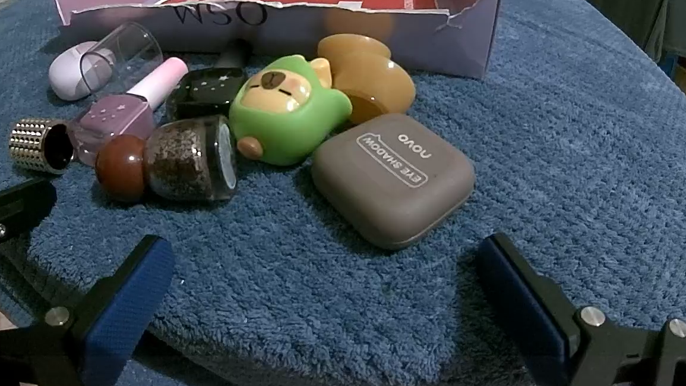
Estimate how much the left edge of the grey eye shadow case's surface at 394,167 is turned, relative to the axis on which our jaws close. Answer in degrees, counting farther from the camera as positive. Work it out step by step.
Normal (right, down, forward): [0.02, -0.65, -0.76]
Line between the fingertips: [1.00, 0.00, 0.05]
Result: 1
